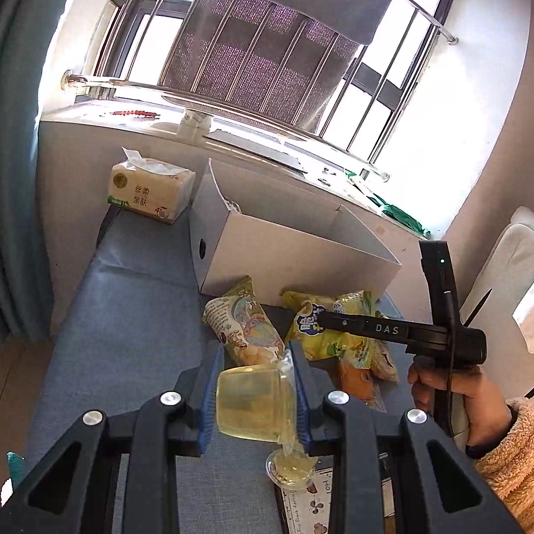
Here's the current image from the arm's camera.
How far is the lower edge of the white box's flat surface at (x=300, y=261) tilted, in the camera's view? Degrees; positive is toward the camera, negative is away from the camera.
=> -39
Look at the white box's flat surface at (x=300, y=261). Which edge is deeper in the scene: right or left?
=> right
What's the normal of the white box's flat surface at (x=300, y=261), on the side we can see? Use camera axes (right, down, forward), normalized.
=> [0.21, 0.61, -0.76]
